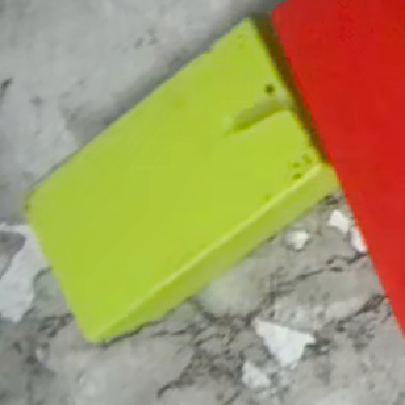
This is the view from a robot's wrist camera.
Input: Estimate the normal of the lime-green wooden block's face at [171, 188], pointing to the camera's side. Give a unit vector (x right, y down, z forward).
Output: (-0.72, 0.16, -0.67)
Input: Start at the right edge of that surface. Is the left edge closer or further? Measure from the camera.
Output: Further
